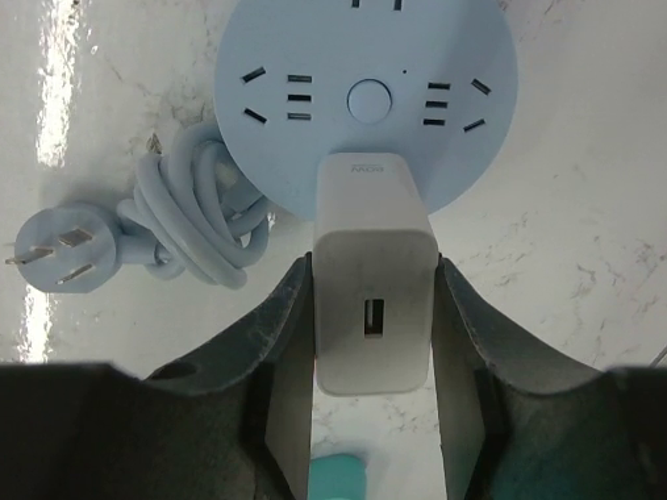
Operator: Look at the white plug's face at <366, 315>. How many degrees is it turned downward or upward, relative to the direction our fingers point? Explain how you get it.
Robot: Normal (right, down, forward): [0.01, 0.36, -0.93]
Fingers: [0.05, -0.82, 0.57]
Result: Upward by 33 degrees.
